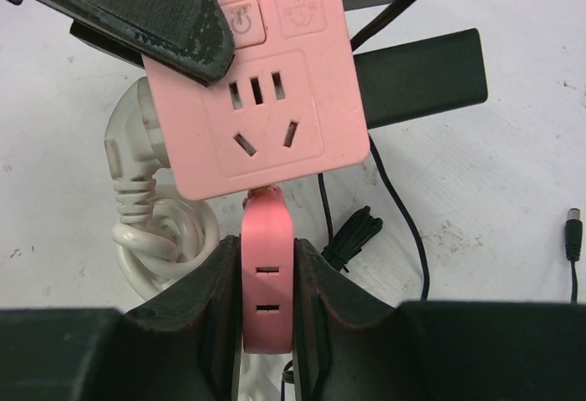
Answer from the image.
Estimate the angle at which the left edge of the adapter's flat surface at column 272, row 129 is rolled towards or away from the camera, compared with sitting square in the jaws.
3 degrees towards
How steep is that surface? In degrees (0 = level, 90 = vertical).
33 degrees
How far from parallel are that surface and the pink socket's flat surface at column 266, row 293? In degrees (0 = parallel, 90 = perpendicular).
3 degrees
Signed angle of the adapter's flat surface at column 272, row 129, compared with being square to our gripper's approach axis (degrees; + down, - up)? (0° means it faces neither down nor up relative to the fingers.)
-40
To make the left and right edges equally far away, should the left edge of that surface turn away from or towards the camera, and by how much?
turn it 3 degrees away from the camera
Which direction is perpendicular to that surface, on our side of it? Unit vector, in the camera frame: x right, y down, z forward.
x=0.11, y=0.17, z=-0.98
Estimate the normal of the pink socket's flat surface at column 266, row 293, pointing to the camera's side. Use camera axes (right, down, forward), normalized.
x=0.07, y=0.17, z=-0.98
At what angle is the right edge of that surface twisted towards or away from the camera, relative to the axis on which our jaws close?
1 degree away
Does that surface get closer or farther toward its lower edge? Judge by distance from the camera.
farther
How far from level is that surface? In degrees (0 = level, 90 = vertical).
32 degrees
